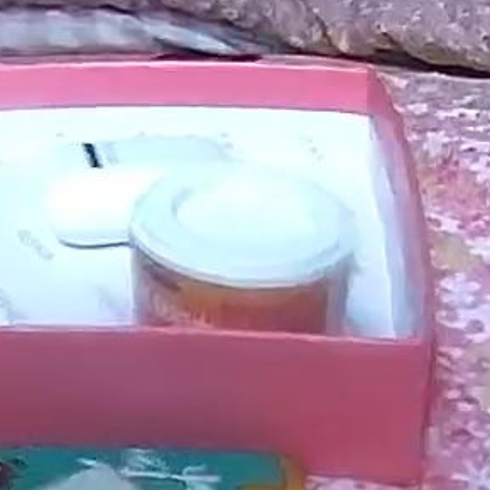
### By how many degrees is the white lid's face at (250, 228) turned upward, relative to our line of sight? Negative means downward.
57

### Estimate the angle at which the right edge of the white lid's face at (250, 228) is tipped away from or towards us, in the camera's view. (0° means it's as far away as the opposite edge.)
0 degrees

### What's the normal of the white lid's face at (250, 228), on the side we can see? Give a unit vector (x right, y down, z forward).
[0.00, -0.83, -0.56]

